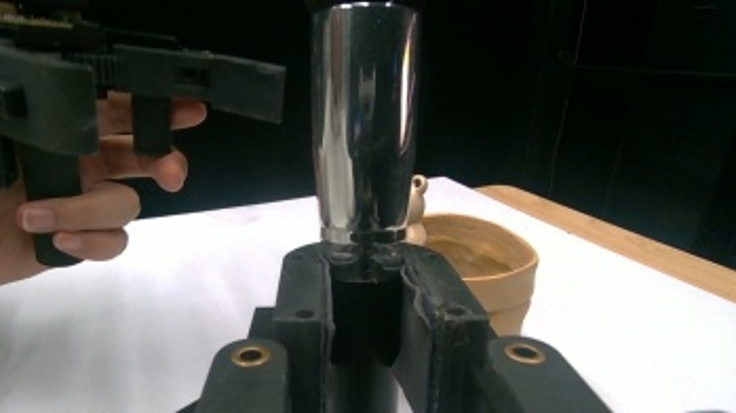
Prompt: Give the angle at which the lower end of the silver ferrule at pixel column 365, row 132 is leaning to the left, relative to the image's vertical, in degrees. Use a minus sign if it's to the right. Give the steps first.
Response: Ends: lower column 365, row 247; upper column 363, row 2
Result: 0

